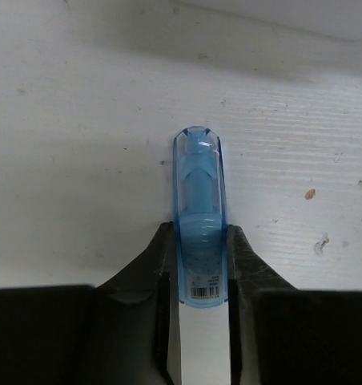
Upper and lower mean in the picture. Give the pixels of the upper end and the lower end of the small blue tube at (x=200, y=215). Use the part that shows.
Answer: (x=196, y=126) and (x=205, y=308)
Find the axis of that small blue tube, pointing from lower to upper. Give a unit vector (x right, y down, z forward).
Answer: x=-0.05, y=-1.00, z=-0.03
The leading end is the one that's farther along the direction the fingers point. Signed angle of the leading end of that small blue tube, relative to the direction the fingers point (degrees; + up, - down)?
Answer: 42
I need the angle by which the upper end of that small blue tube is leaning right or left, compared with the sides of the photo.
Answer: 3 degrees left.
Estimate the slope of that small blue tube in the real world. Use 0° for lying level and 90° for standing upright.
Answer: 14 degrees.
